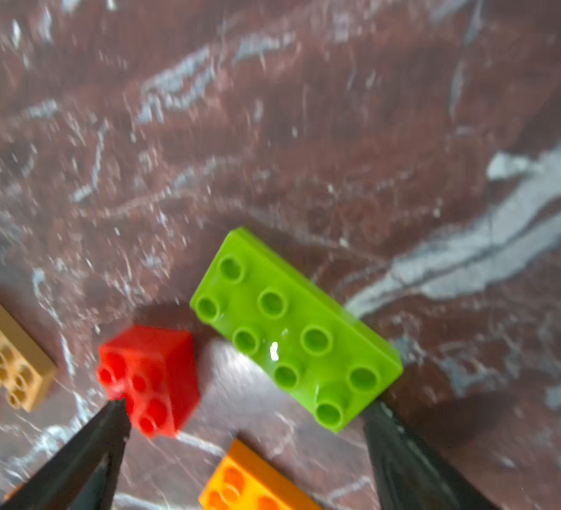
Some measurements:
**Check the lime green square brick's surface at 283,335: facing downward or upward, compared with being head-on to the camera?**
Down

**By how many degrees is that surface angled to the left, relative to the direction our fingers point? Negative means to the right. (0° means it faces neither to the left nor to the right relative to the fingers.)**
19

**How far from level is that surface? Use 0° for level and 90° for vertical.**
4°

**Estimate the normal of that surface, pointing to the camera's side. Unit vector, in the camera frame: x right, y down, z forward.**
x=-0.21, y=0.17, z=-0.96

